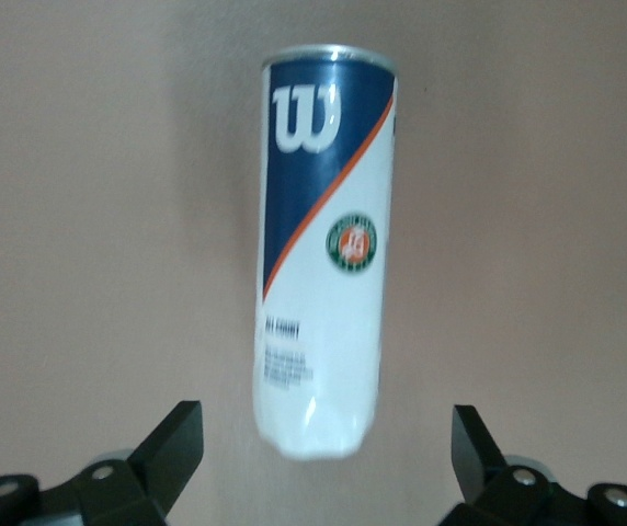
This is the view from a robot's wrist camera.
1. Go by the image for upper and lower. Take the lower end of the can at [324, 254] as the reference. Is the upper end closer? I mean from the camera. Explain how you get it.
Ends: upper [334, 45]; lower [314, 458]
Axis, lower to upper (right, down, forward): x=0.04, y=-0.99, z=-0.14
Result: Yes.
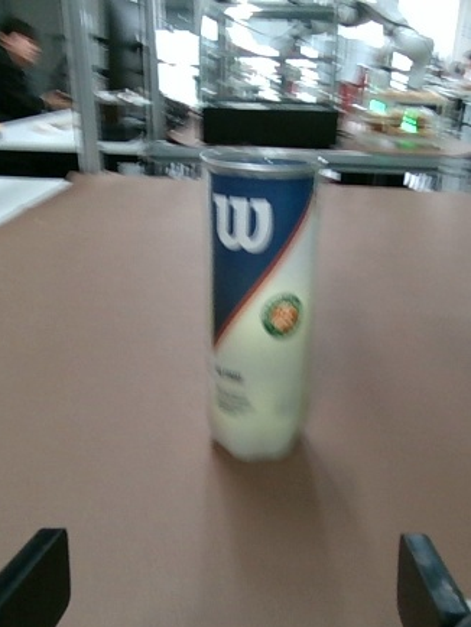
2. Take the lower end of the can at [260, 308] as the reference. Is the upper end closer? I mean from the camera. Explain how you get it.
Ends: upper [262, 150]; lower [258, 460]
Axis, lower to upper (right, down, forward): x=-0.01, y=-0.91, z=-0.41
Result: Yes.
